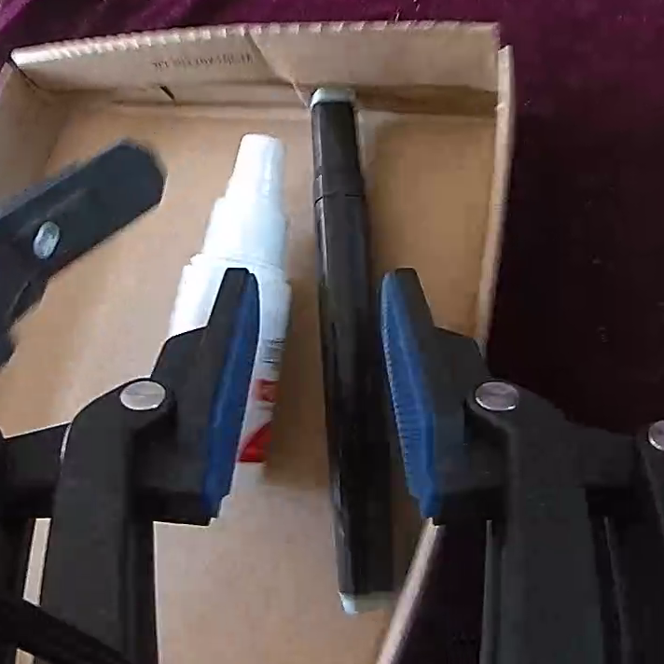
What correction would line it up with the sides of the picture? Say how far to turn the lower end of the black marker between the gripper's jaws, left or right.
Turn it left by 4°
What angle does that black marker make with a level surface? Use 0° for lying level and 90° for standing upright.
2°
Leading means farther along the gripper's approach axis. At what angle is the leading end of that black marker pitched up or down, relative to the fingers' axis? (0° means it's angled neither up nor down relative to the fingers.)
Up by 49°
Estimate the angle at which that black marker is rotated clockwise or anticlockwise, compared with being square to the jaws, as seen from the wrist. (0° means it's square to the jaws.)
Anticlockwise by 4°
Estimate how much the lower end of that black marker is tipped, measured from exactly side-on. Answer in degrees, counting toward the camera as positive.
8
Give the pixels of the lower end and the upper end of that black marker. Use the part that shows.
<368, 601> and <332, 89>
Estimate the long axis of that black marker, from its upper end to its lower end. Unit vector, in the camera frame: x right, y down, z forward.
(0.06, 0.99, -0.14)
